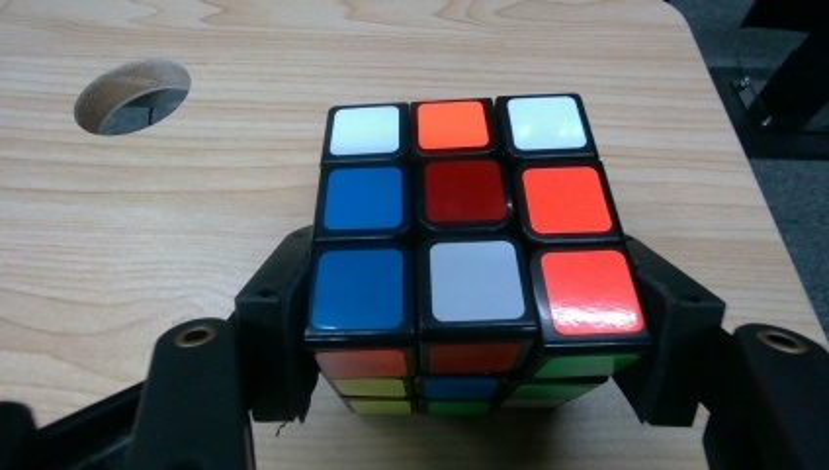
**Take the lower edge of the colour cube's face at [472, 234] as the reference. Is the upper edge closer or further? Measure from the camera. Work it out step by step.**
Normal (right, down, forward): (-0.05, -0.46, -0.89)
Result: Further.

